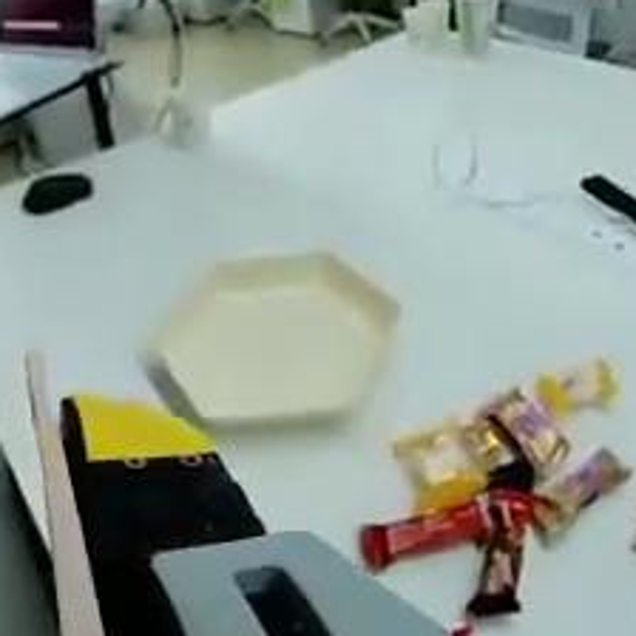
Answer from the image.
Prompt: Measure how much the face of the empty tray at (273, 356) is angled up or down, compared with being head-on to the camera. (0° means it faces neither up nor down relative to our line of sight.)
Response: 46 degrees up

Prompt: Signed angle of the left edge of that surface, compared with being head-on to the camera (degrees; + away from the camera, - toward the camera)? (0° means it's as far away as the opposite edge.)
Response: 0

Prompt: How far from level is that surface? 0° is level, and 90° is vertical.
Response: 1 degree

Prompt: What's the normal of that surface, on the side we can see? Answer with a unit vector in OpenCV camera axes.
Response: x=0.03, y=-0.76, z=-0.65

